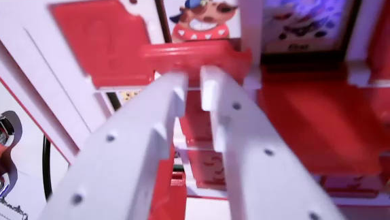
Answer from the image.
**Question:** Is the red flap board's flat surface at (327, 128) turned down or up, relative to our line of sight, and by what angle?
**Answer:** up by 37°

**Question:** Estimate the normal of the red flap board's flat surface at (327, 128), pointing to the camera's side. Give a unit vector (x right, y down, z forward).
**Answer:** [-0.14, -0.62, -0.77]

